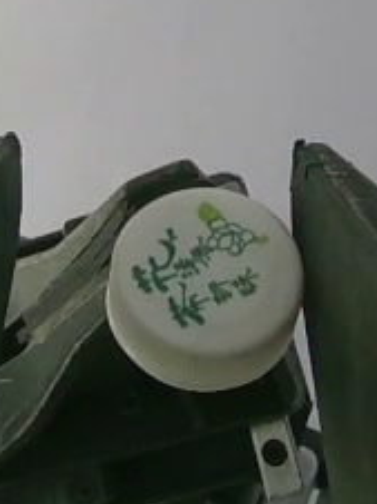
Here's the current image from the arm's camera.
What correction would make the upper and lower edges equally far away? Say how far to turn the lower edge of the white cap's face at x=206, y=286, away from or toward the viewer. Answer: Turn it away from the viewer by 27°
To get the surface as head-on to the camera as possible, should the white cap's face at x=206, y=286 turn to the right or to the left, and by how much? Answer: Turn it to the left by 1°
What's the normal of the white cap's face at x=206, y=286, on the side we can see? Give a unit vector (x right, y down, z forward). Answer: [0.01, -0.48, -0.88]
